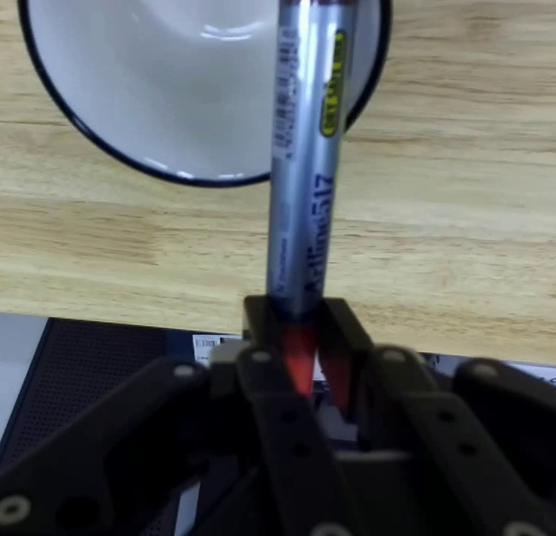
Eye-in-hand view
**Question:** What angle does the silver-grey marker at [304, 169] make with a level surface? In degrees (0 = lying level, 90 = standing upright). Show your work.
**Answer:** Ends: upper [317, 0]; lower [294, 321]
Axis, lower to upper (right, down, forward): x=0.04, y=-0.85, z=-0.53
Up: x=-0.04, y=0.75, z=-0.66
Result: 17°

